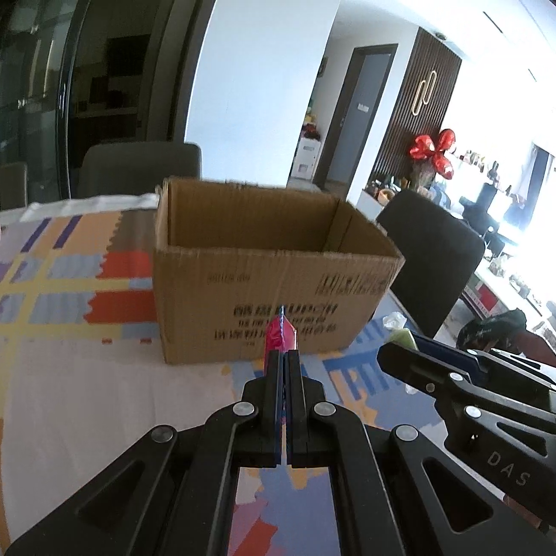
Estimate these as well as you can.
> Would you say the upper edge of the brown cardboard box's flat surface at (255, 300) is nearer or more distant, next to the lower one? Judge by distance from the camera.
Nearer.
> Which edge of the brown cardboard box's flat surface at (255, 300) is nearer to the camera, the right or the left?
The left edge.
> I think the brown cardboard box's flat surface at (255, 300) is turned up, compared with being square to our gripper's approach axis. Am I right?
Nope.
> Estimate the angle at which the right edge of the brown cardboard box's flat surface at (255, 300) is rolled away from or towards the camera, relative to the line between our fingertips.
15° away from the camera.
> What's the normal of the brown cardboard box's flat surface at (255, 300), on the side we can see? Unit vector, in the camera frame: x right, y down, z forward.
x=0.25, y=0.66, z=-0.71
